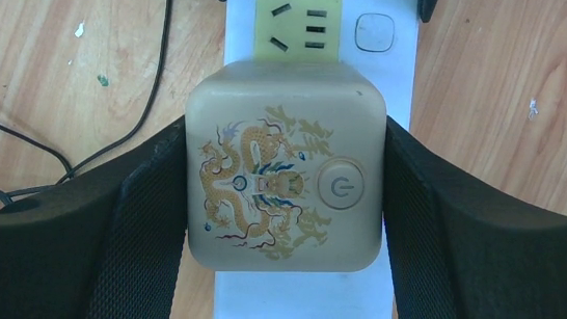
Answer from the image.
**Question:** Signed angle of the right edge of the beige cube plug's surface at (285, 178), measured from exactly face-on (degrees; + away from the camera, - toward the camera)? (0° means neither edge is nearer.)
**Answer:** -2

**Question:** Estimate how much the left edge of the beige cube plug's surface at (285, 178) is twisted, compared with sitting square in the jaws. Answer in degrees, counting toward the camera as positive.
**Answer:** 0

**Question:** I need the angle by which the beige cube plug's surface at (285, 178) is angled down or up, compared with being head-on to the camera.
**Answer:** 17 degrees down

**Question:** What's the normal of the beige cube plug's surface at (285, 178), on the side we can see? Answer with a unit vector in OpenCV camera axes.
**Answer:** x=-0.04, y=0.25, z=-0.97

